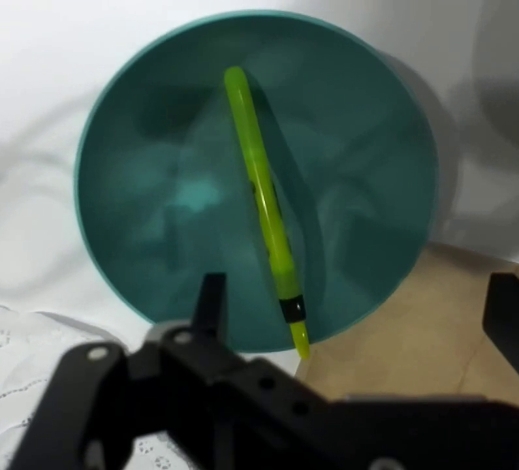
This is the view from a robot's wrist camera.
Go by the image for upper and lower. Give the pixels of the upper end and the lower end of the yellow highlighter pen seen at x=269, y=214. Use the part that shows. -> x=232, y=66 and x=305, y=358
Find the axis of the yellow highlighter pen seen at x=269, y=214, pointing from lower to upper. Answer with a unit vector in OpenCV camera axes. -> (-0.24, -0.96, -0.15)
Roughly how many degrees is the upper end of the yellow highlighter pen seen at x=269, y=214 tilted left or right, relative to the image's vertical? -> left by 14 degrees
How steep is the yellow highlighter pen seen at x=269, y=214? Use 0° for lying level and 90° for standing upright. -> 19 degrees
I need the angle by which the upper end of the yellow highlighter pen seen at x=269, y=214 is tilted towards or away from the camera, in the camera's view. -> towards by 7 degrees
